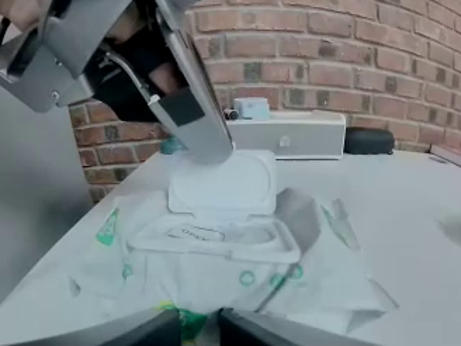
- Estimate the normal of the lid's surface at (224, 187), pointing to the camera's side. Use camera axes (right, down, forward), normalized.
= x=0.07, y=-0.07, z=-1.00
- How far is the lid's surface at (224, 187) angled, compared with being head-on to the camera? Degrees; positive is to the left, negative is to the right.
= -2
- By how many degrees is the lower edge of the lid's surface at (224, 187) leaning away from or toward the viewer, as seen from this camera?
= 0 degrees.
